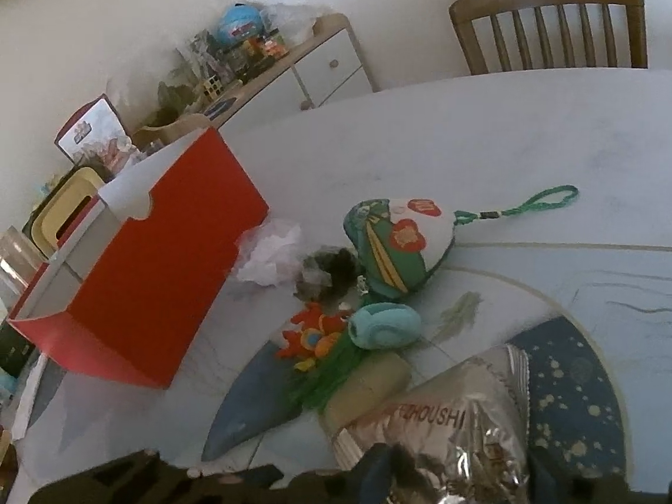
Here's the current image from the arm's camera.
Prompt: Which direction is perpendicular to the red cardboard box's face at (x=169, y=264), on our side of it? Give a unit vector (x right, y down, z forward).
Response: x=0.80, y=-0.09, z=-0.59

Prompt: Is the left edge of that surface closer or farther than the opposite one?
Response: Closer

